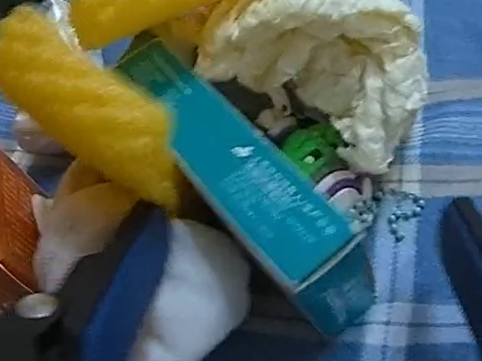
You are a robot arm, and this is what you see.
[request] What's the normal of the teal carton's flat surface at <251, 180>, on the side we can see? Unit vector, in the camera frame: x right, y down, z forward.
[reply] (-0.25, -0.47, -0.85)
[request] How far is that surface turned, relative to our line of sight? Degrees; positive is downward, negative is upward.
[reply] -29
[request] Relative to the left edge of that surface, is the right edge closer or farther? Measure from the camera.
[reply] Closer.
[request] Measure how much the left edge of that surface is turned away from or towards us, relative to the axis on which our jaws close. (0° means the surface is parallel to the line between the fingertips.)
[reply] Away from us by 9°.
